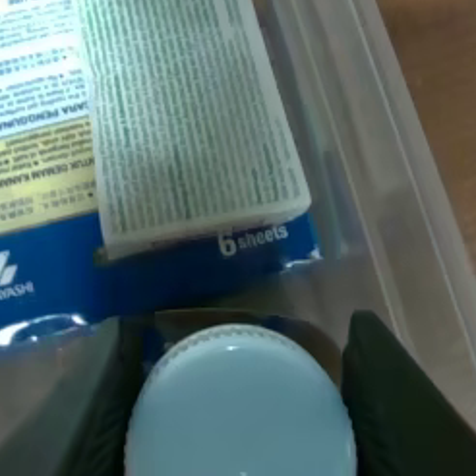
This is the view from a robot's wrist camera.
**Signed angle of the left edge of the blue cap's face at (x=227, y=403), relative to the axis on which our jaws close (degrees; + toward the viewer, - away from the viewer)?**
2

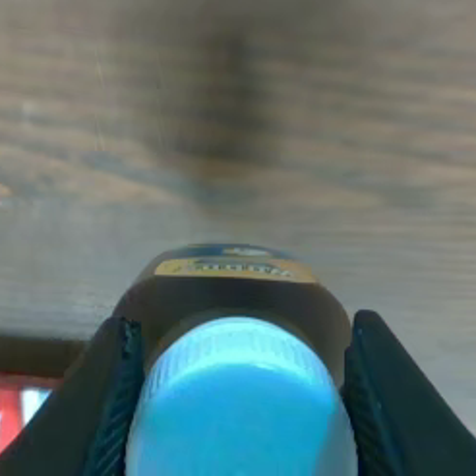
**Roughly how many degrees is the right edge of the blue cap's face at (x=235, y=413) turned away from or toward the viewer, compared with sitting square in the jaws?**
5 deg away from the viewer

